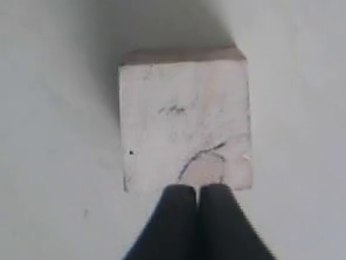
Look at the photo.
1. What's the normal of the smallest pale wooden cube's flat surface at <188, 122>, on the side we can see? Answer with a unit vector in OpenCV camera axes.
x=-0.05, y=0.25, z=-0.97
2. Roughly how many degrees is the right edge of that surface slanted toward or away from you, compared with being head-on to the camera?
1 deg toward me.
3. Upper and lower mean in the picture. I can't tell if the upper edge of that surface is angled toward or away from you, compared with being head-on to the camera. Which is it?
Toward me.
